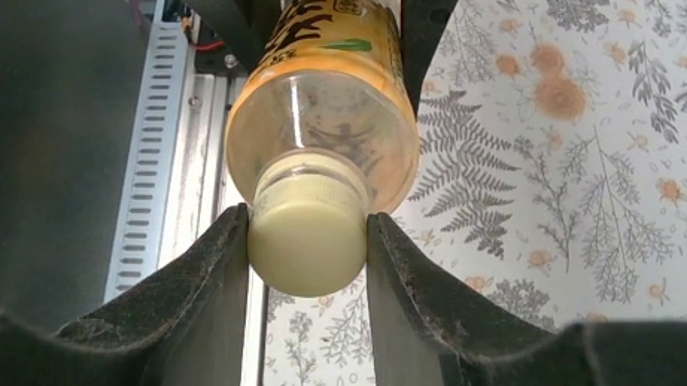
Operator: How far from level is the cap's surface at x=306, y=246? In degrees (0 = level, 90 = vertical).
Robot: 48 deg
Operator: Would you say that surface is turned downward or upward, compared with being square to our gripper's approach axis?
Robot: up
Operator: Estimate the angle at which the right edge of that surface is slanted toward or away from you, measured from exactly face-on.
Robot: 0 deg
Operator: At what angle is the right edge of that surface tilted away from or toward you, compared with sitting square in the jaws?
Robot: away by 1 deg
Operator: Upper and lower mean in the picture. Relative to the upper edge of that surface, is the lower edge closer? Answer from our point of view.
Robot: no
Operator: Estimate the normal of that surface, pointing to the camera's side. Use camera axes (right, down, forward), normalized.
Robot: (0.06, 0.47, -0.88)
